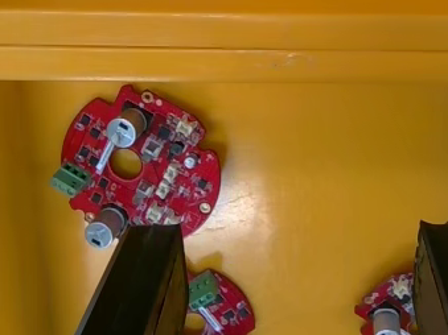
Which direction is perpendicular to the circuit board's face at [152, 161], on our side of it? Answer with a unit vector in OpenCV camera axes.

x=-0.25, y=0.47, z=-0.84

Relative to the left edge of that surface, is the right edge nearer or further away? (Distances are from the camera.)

Nearer

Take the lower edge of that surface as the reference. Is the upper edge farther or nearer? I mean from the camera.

Nearer

